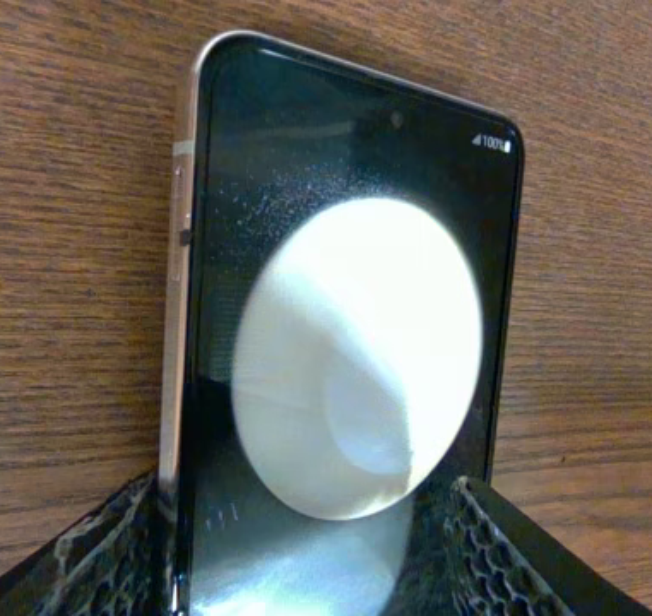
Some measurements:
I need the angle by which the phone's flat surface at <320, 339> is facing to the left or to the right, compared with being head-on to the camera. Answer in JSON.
{"direction": "right", "degrees": 26}

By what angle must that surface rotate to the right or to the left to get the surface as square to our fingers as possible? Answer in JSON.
{"turn": "left", "degrees": 27}

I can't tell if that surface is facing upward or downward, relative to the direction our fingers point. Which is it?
up

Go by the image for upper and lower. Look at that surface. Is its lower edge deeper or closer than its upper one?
deeper

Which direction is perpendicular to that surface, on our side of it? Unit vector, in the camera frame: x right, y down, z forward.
(0.44, 0.10, -0.89)

